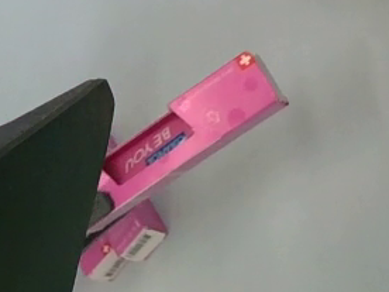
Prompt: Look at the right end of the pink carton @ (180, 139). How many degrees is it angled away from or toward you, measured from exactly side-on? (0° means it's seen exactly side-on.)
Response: 21 degrees toward.

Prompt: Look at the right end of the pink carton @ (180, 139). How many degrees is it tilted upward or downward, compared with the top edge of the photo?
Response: 37 degrees up.

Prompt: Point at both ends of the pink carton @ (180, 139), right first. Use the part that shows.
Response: (269, 72) and (84, 212)

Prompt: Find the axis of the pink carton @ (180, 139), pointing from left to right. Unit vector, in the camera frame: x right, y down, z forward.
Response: (0.76, -0.56, -0.33)

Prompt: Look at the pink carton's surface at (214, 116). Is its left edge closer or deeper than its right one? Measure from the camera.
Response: Deeper.

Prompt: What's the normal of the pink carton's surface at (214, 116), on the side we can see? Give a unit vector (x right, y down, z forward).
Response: (-0.33, 0.01, -0.94)

